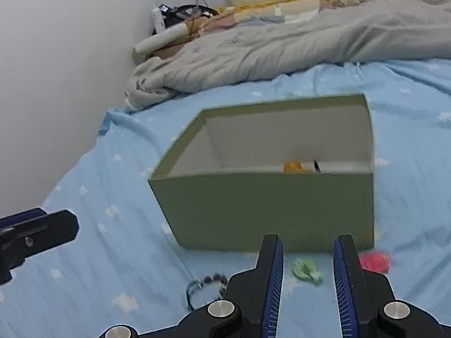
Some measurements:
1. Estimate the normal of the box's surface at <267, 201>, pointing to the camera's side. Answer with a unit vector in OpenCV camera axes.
x=-0.33, y=0.53, z=-0.78
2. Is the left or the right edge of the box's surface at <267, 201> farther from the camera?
The left edge.
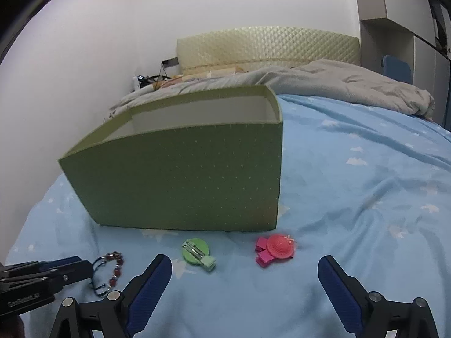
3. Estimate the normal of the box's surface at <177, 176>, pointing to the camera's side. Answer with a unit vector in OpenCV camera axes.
x=-0.15, y=0.50, z=-0.85
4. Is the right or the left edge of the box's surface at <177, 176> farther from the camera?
The left edge.
